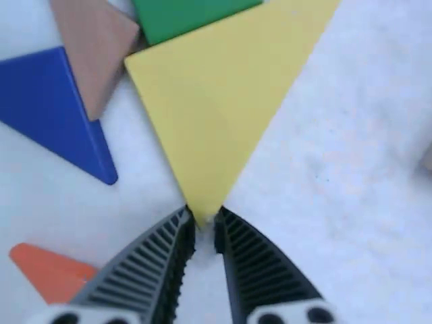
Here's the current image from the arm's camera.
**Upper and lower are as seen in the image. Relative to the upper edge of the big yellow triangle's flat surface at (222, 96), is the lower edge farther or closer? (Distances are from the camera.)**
Farther

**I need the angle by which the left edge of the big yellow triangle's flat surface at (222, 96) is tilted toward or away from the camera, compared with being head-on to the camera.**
Toward the camera by 3 degrees

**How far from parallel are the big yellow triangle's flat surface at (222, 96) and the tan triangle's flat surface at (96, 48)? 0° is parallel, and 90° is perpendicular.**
8 degrees

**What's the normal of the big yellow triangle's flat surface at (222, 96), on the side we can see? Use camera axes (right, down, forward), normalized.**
(0.04, 0.40, -0.92)

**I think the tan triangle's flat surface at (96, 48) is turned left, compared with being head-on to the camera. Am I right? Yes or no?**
Yes

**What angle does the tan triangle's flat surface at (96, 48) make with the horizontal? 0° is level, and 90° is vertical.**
3 degrees

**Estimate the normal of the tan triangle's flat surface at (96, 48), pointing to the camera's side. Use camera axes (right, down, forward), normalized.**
(-0.09, 0.34, -0.94)

